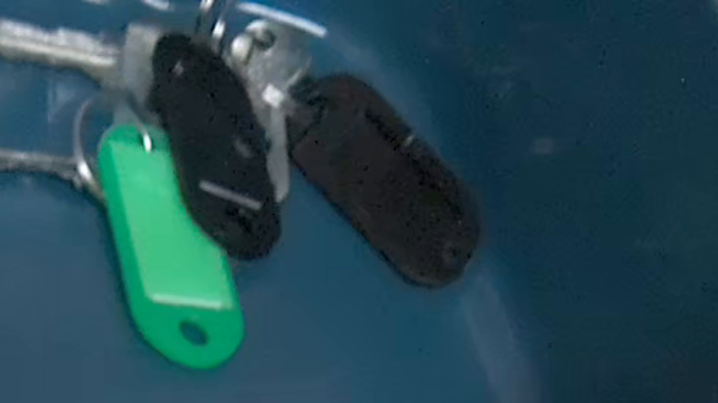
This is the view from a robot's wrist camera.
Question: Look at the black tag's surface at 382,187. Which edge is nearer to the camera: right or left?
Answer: the left edge

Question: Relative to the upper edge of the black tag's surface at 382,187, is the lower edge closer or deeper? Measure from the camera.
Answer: closer

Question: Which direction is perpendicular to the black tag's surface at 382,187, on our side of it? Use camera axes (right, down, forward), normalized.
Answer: x=0.28, y=-0.65, z=-0.71

